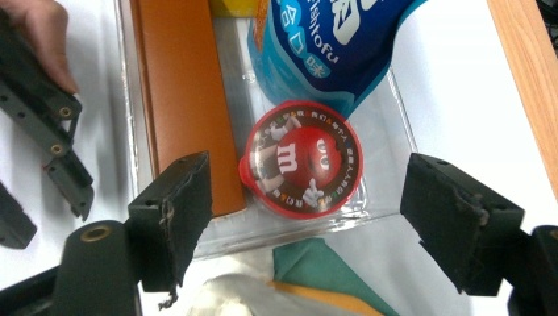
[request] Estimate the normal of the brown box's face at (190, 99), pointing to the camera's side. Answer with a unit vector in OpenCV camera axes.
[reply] x=0.17, y=-0.23, z=-0.96
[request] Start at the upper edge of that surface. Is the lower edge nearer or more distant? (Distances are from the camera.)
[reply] nearer
